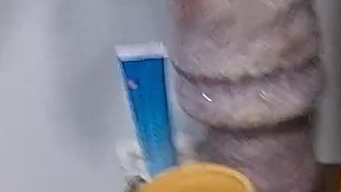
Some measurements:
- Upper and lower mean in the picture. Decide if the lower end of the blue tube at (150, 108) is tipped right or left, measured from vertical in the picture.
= Right
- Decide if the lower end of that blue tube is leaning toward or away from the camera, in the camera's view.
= Away from the camera
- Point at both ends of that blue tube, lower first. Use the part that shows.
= (163, 174) and (139, 42)
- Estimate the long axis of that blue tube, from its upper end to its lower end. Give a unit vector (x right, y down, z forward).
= (0.16, 0.92, 0.36)
